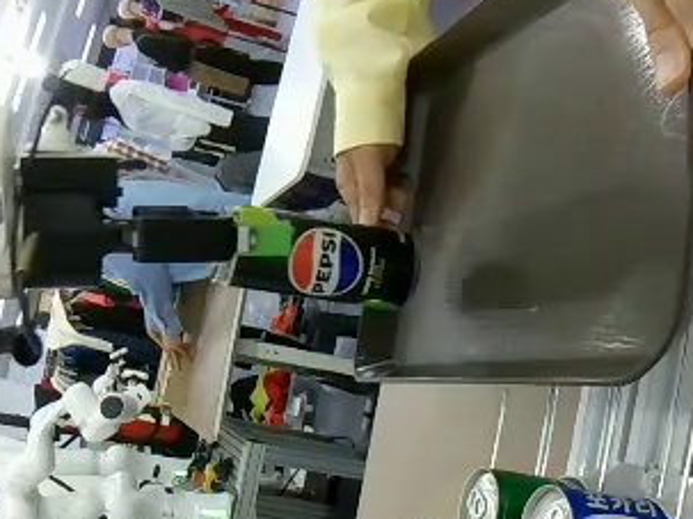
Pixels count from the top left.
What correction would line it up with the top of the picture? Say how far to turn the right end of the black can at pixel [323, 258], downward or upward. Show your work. Ends: right [414, 276]; left [231, 241]
Result: turn it 11° upward
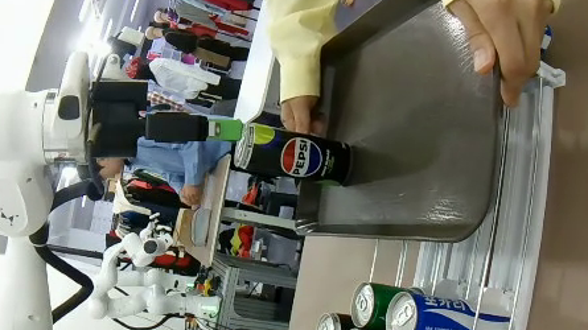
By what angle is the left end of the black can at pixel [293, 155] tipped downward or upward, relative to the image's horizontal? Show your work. Ends: left [235, 144]; right [350, 166]
Result: 11° upward
